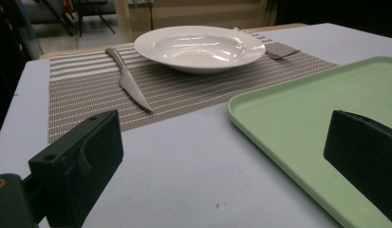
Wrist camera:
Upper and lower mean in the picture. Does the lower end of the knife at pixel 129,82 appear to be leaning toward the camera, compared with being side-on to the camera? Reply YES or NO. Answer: YES
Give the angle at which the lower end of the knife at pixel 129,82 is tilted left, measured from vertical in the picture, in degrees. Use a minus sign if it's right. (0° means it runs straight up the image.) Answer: -27
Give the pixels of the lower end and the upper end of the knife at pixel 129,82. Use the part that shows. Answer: 146,114 and 111,46
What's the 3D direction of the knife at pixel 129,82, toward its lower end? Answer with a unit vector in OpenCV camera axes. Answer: [0.45, 0.54, -0.71]
